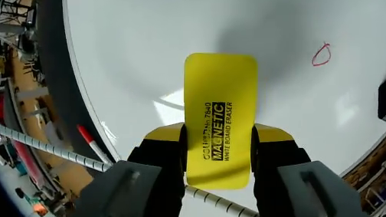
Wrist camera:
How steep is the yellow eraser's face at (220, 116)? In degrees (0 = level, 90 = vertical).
9°
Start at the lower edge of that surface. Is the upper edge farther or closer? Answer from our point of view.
closer
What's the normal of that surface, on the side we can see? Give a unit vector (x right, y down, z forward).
x=-0.13, y=0.19, z=-0.97
